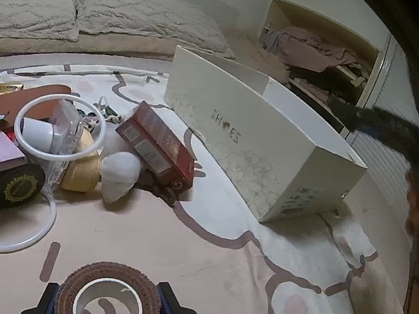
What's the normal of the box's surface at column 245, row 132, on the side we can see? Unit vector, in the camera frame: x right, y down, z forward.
(-0.78, -0.01, -0.63)
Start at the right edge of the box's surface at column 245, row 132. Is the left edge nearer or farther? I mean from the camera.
farther
